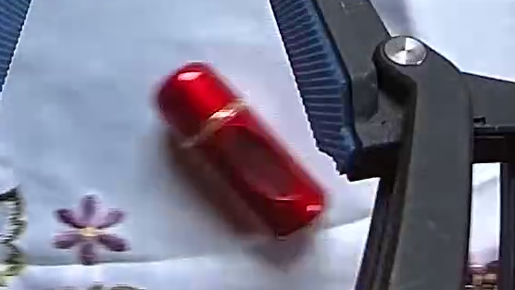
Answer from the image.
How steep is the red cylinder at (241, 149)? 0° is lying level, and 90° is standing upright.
3°
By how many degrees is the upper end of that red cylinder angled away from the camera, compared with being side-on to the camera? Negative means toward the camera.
4
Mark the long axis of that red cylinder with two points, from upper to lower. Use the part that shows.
(174, 72) and (311, 222)
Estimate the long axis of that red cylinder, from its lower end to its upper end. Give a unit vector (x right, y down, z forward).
x=-0.65, y=-0.76, z=0.06
